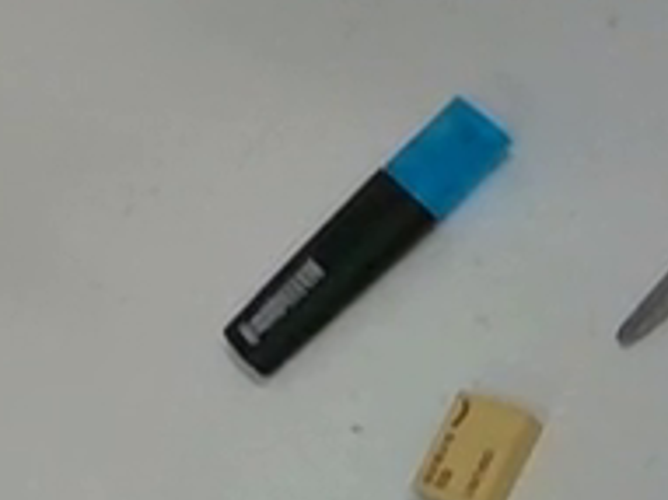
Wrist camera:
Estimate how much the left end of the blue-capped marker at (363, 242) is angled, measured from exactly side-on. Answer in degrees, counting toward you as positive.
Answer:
0
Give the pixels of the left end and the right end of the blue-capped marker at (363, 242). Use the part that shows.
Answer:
(244, 360) and (490, 118)
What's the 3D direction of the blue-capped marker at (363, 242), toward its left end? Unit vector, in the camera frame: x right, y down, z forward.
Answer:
x=-0.70, y=0.72, z=0.02
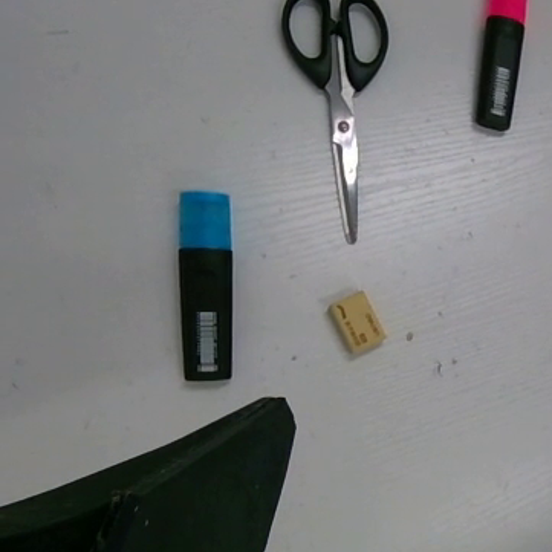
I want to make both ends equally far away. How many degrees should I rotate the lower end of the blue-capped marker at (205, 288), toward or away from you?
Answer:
Turn it 7° away from me
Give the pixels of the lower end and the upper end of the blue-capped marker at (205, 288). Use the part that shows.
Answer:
(207, 382) and (204, 191)
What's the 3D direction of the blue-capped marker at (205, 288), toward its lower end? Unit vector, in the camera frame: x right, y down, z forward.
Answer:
x=0.00, y=0.99, z=-0.15
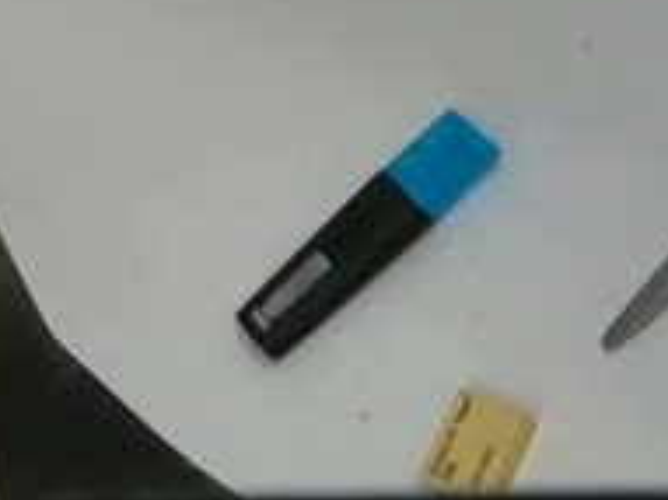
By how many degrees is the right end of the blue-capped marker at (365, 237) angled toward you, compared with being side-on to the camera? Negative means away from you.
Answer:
1
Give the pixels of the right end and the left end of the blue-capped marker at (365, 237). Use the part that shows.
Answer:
(479, 129) and (253, 343)
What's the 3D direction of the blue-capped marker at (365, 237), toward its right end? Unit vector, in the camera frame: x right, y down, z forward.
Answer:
x=0.72, y=-0.70, z=-0.03
